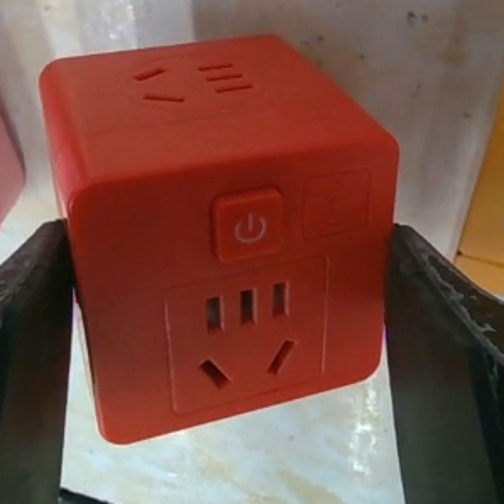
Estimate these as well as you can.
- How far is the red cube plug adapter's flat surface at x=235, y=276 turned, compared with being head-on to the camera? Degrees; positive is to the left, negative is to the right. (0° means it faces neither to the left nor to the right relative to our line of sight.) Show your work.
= Normal (right, down, forward): (0.28, 0.53, -0.80)
Result: -18
